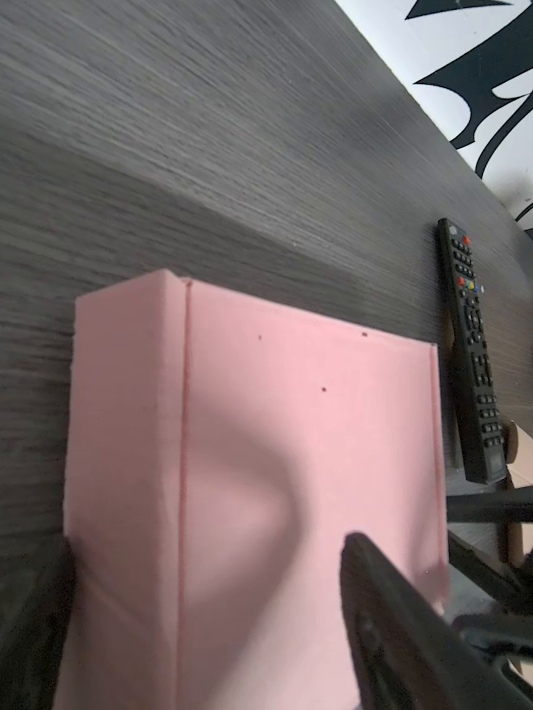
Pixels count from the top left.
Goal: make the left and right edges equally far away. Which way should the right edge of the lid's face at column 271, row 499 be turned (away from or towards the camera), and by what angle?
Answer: Turn it 51° towards the camera.
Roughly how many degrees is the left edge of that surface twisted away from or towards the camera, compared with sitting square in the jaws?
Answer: 40° towards.
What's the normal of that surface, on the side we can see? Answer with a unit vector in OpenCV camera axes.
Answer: [0.76, -0.04, -0.65]
